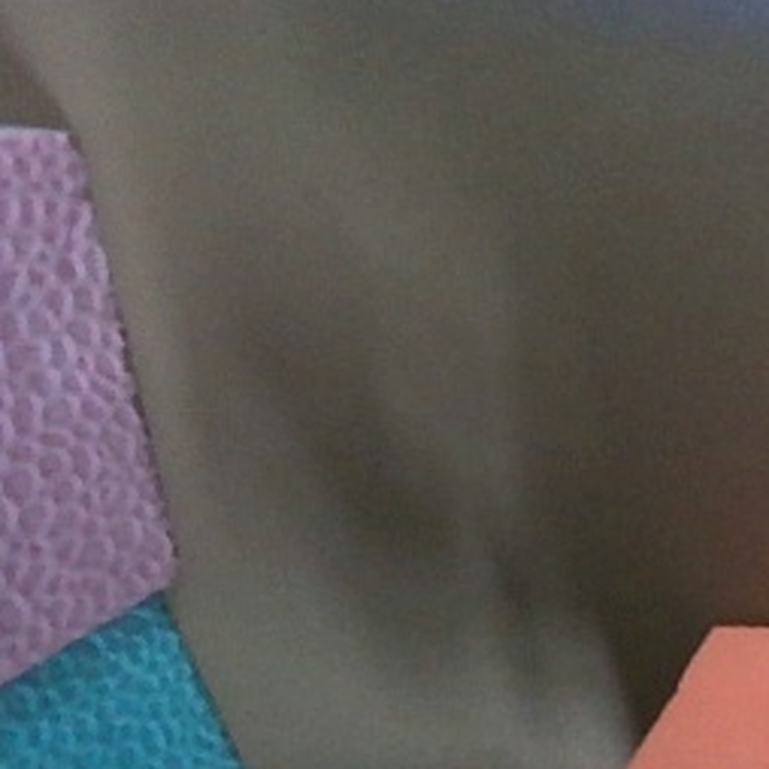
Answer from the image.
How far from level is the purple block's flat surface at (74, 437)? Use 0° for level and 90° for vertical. 88 degrees
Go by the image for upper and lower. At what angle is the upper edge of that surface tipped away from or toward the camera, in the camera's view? 4 degrees toward the camera
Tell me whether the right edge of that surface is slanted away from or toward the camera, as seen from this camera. away from the camera
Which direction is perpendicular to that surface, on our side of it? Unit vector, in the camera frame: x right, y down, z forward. x=0.88, y=0.03, z=-0.46
